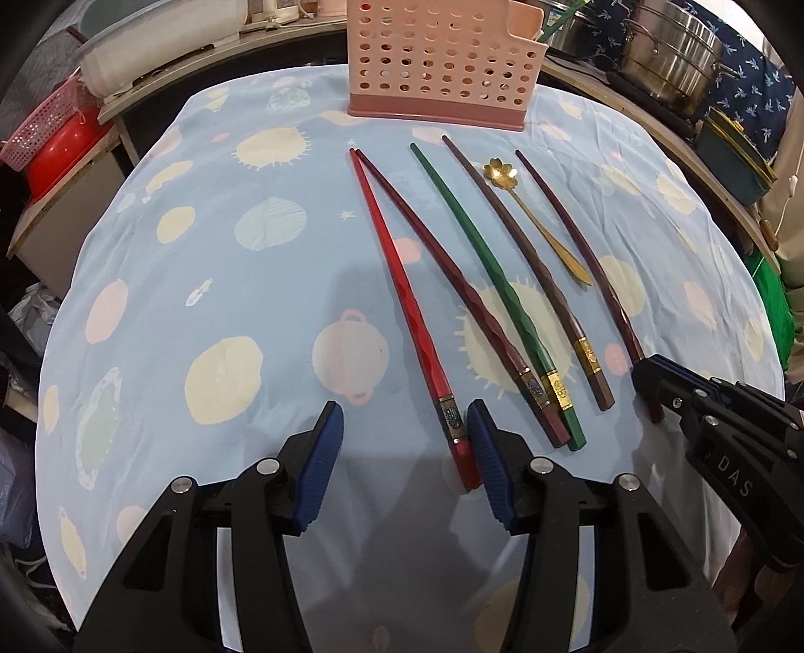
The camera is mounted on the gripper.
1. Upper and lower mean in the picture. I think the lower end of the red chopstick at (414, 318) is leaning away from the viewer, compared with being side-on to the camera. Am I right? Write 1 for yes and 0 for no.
0
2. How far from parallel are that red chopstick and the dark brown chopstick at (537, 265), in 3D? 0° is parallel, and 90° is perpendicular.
1°.
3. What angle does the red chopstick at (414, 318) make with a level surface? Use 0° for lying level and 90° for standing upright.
1°.
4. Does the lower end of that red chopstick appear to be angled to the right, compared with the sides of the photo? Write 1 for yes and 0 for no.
1
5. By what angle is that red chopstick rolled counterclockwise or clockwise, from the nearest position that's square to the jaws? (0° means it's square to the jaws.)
Counterclockwise by 23°.
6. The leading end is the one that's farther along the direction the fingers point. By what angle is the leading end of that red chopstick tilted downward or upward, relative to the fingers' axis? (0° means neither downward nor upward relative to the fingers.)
Upward by 47°.
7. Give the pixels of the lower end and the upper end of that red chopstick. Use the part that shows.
(475, 488) and (350, 149)
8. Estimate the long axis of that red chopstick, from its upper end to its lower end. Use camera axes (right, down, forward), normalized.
(0.29, 0.85, -0.45)
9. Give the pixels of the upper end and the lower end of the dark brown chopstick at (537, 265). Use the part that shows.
(443, 136) and (608, 408)
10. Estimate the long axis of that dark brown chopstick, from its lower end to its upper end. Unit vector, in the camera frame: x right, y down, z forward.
(-0.29, -0.86, 0.43)
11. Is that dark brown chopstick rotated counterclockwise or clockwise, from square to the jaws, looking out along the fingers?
Counterclockwise.
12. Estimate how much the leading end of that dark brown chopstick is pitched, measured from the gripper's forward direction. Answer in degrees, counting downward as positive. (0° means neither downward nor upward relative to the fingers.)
-48
